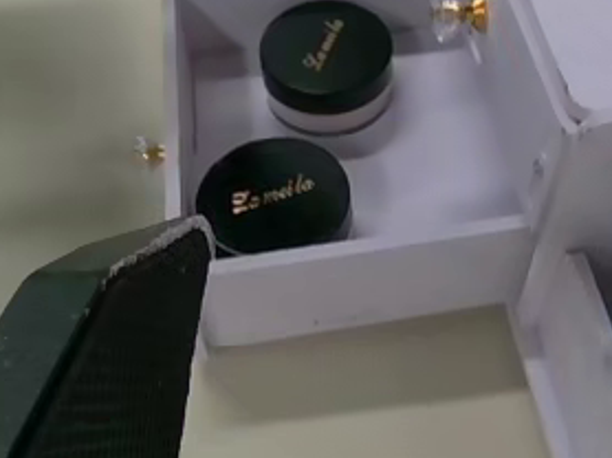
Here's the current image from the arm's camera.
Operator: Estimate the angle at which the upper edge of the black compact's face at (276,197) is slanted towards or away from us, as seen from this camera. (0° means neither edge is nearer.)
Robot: 36 degrees away from us.
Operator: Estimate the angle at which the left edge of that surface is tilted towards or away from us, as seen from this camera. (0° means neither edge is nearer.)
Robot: 5 degrees away from us.
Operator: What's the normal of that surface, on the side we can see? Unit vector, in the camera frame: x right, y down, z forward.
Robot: [-0.04, -0.56, -0.83]
